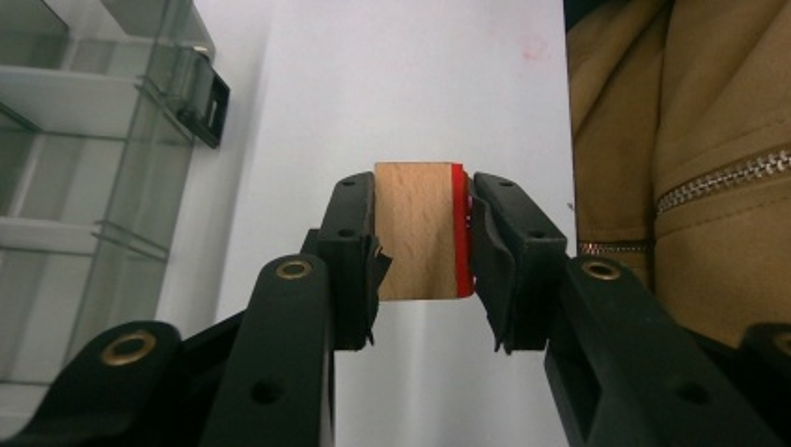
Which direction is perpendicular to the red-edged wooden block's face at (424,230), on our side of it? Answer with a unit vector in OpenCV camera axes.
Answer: [0.03, -0.18, -0.98]
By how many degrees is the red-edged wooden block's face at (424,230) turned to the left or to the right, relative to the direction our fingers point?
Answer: right by 2 deg
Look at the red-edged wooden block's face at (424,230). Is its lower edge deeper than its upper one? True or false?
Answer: false
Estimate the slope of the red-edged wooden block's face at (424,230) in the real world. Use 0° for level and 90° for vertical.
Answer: 6 deg
